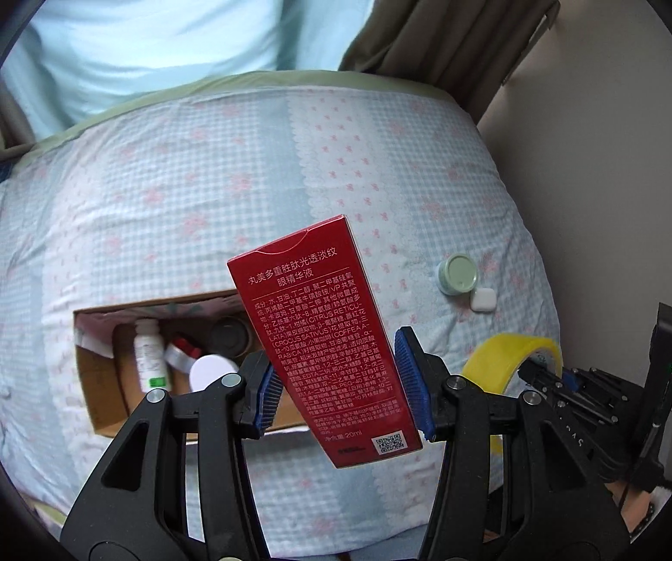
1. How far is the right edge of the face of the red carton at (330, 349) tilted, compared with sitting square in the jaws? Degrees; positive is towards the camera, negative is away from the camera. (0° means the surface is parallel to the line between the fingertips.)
1
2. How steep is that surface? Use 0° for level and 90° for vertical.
26 degrees.
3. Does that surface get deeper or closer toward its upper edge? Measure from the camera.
Closer.
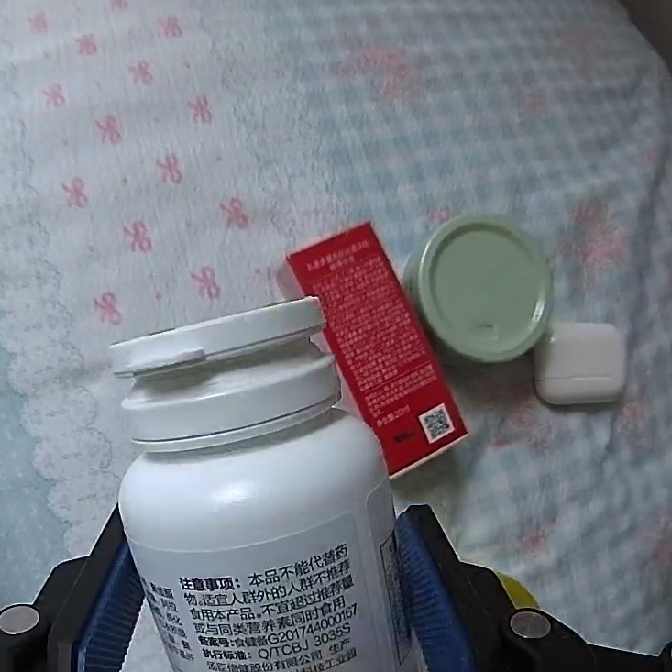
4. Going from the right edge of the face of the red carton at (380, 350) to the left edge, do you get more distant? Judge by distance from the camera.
Nope.
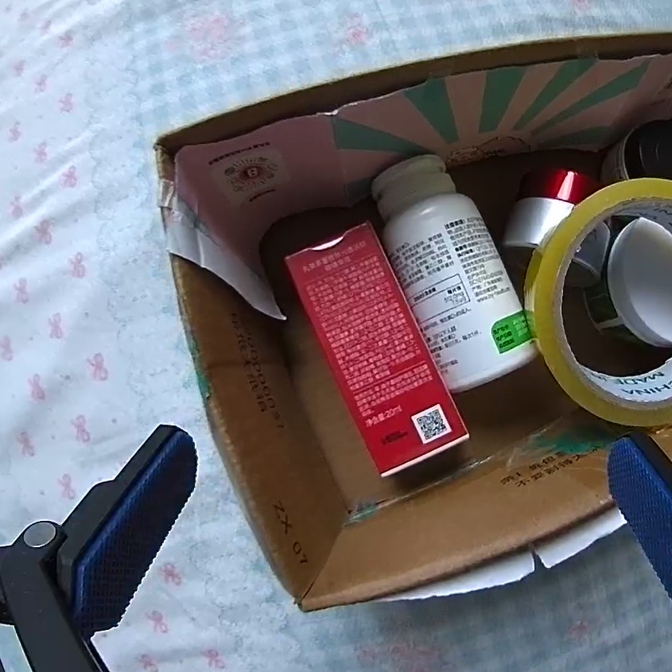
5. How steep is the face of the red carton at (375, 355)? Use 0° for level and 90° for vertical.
1 degree.
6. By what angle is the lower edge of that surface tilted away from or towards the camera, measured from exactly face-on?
3 degrees towards the camera.
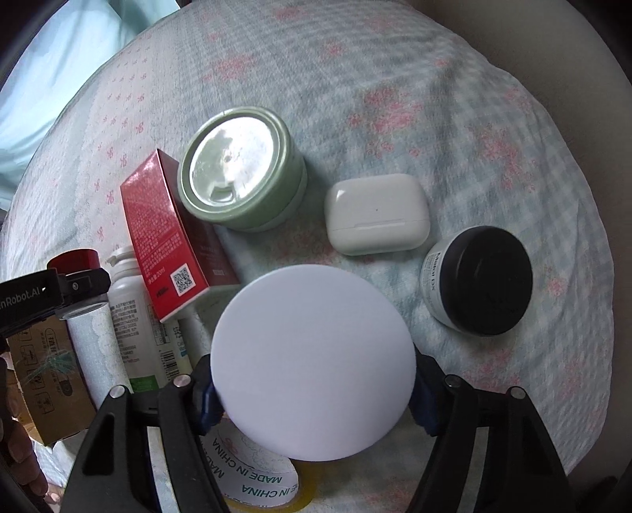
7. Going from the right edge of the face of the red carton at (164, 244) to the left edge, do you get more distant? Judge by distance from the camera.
Yep.
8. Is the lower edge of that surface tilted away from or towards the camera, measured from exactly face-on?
Towards the camera.
